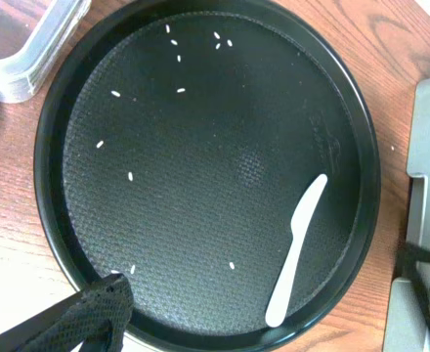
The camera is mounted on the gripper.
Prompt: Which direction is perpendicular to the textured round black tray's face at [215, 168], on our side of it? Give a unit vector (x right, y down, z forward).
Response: (0.36, -0.07, -0.93)

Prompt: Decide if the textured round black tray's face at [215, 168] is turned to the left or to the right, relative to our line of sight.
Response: Right

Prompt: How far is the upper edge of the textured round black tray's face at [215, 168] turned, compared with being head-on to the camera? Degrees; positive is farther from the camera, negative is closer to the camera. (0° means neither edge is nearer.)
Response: 5

